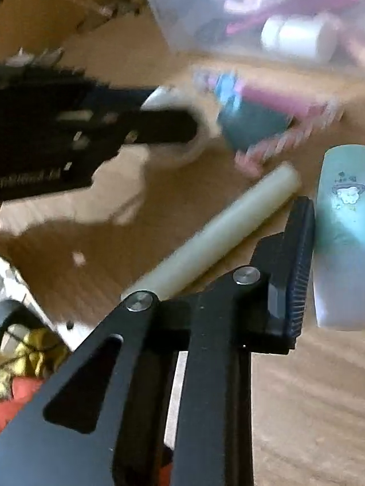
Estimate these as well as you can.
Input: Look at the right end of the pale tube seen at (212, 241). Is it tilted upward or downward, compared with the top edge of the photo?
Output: Upward.
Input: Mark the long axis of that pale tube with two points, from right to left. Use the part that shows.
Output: (297, 172) and (129, 308)
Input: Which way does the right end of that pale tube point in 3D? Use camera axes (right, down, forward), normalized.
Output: (0.78, -0.62, -0.07)
